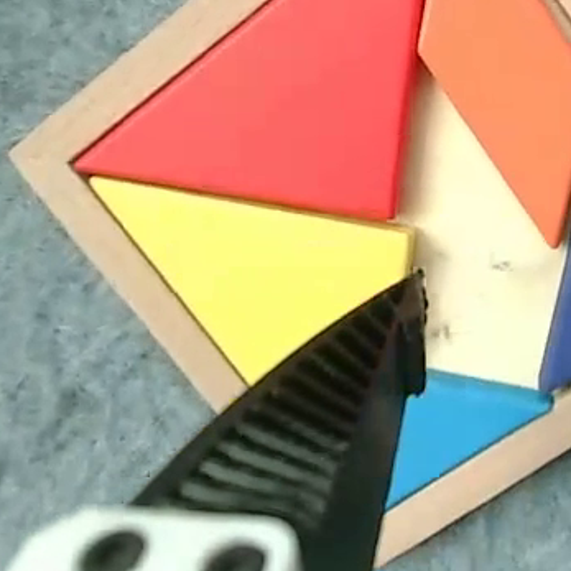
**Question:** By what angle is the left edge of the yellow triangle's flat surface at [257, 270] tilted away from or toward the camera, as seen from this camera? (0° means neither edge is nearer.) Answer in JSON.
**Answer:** {"direction": "away", "degrees": 22}

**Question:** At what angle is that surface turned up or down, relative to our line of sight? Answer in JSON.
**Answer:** {"direction": "down", "degrees": 18}

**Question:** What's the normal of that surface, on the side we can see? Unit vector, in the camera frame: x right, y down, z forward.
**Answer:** [-0.32, 0.31, -0.89]

